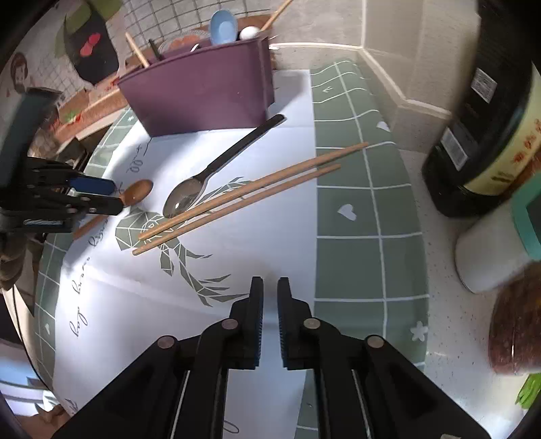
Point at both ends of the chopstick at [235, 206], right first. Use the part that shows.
[340, 165] and [133, 254]
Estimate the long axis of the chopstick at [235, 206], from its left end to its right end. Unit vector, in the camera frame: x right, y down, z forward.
(0.92, -0.39, 0.08)
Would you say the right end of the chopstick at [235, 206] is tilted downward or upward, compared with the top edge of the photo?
Up.
